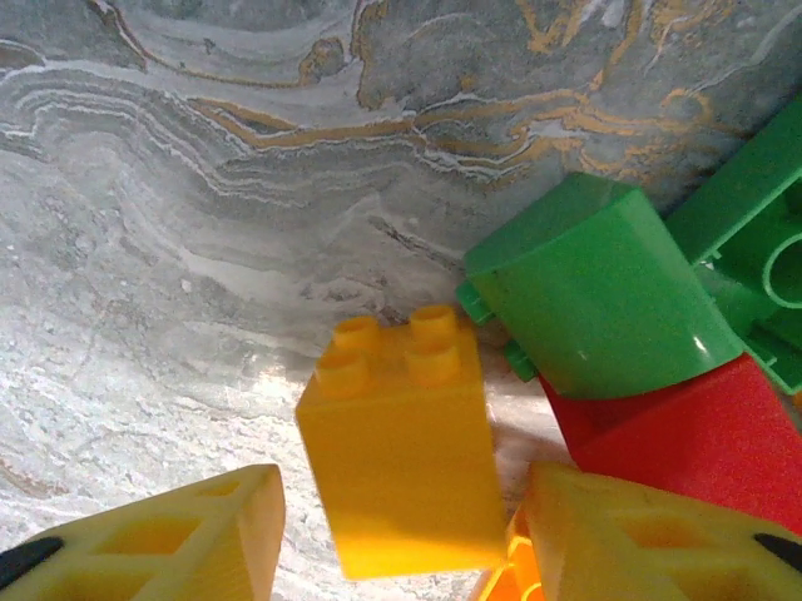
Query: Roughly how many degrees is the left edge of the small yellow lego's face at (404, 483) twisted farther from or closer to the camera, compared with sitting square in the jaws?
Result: 6 deg farther
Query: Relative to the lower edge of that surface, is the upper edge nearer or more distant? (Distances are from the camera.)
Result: nearer
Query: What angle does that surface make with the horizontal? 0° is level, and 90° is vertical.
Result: 2 deg
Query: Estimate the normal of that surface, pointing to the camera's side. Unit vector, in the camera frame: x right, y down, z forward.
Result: (-0.10, 0.29, -0.95)
